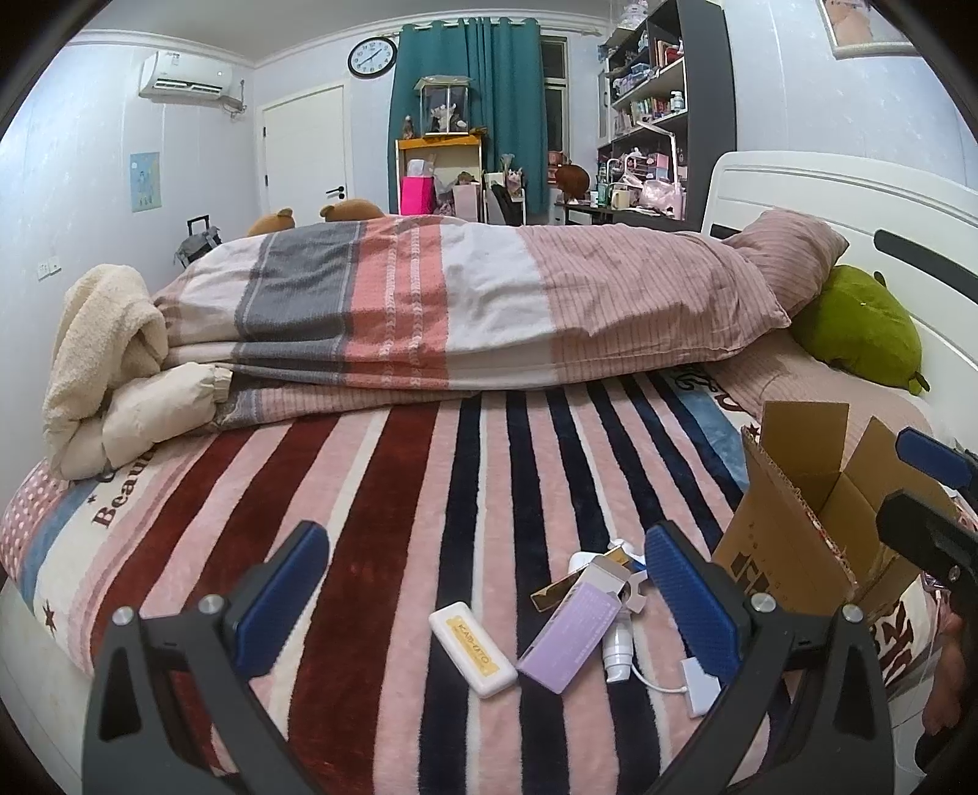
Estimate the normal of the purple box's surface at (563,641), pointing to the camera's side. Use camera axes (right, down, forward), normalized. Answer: [0.01, -0.67, -0.74]
